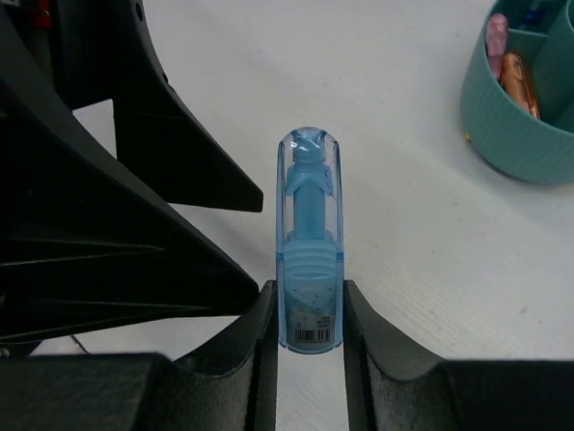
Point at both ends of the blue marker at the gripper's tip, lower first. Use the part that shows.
(311, 353) and (309, 127)

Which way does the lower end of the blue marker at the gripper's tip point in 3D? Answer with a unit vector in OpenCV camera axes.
[0.02, 0.98, 0.21]

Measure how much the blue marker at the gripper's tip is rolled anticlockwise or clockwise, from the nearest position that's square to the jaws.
0°

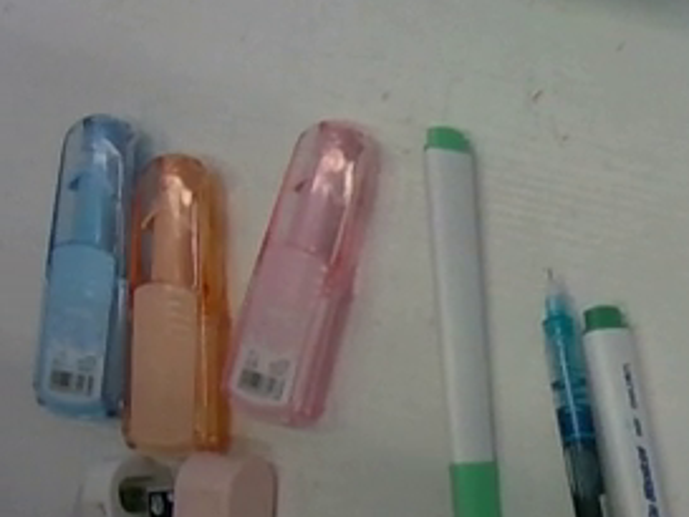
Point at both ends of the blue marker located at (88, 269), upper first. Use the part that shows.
(97, 114) and (78, 417)

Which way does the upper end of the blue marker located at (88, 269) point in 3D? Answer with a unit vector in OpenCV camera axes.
[0.13, -0.98, 0.16]

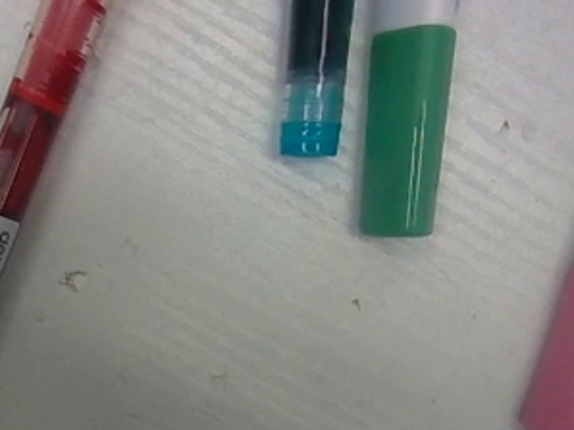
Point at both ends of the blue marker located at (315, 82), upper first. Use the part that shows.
(322, 0) and (309, 157)

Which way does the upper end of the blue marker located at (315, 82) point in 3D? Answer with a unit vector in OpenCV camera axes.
[0.05, -1.00, -0.04]

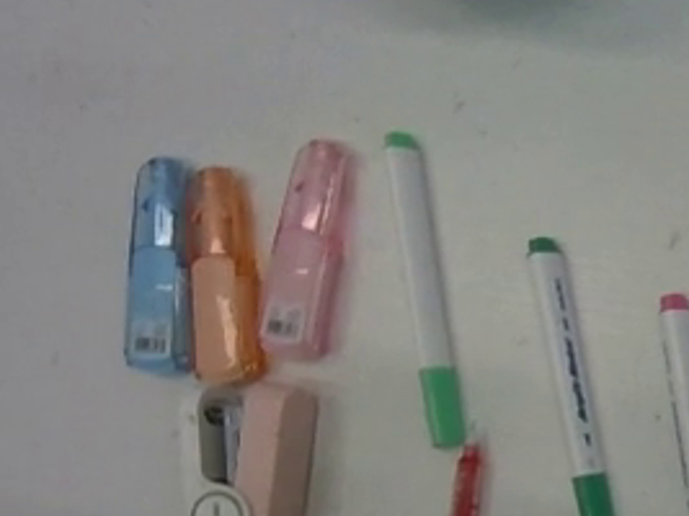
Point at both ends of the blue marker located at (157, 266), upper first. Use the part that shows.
(160, 156) and (155, 373)

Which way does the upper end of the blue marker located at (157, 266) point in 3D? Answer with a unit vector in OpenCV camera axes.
[0.07, -0.97, 0.24]

